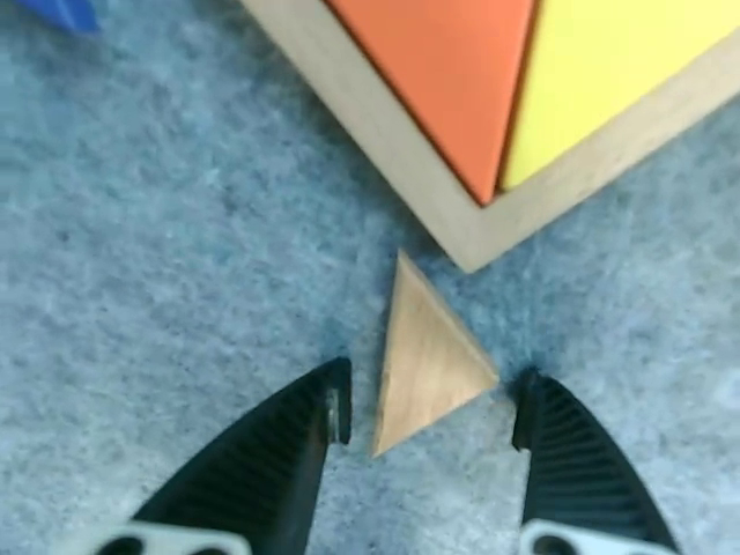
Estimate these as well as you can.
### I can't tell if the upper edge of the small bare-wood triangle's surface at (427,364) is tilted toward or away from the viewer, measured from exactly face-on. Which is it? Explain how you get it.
Normal (right, down, forward): [-0.02, 0.41, -0.91]
Result: Toward.

